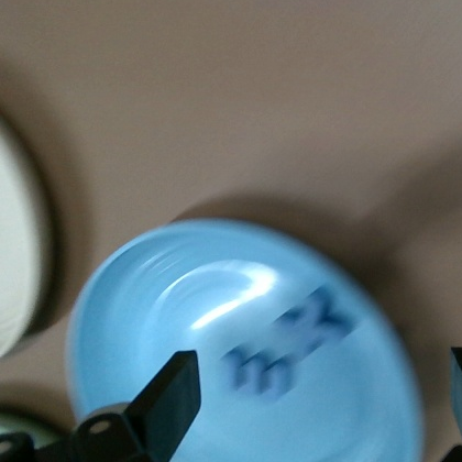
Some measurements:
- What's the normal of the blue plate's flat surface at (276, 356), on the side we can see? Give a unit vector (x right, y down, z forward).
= x=-0.50, y=0.29, z=-0.82
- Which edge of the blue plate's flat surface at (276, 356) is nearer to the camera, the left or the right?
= The right edge.
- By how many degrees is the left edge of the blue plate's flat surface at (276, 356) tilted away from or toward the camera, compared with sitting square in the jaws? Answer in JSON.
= {"direction": "away", "degrees": 15}
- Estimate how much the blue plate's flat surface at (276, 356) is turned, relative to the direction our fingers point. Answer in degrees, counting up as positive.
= -7
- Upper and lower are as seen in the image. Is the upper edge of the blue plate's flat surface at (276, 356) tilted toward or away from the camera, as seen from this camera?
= Toward.
